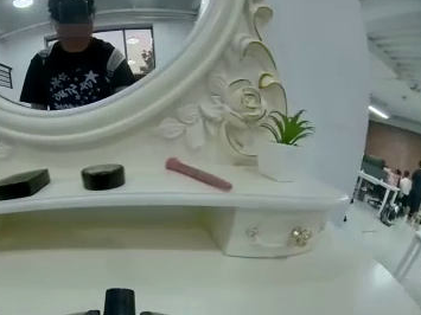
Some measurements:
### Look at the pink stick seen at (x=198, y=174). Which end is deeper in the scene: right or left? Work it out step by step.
Ends: right (x=231, y=189); left (x=166, y=161)
Axis, left to right (right, down, forward): x=0.67, y=0.20, z=-0.71
Result: left

